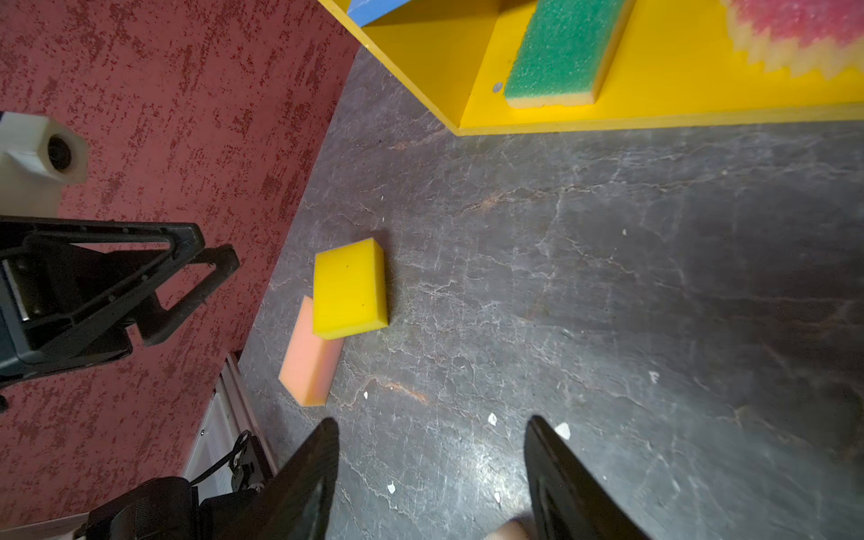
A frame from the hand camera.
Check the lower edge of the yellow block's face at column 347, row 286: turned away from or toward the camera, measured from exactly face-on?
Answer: Toward.
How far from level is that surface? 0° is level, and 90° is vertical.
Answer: 23 degrees.
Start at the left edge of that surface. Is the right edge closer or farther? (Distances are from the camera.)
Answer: Closer.
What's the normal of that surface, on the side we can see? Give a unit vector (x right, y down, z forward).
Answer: x=-0.29, y=-0.36, z=-0.89
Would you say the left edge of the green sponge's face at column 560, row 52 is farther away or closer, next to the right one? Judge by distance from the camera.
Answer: Farther away.
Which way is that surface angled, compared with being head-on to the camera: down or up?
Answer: Up.
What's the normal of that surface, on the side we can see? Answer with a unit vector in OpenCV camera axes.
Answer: x=-0.64, y=-0.21, z=-0.74
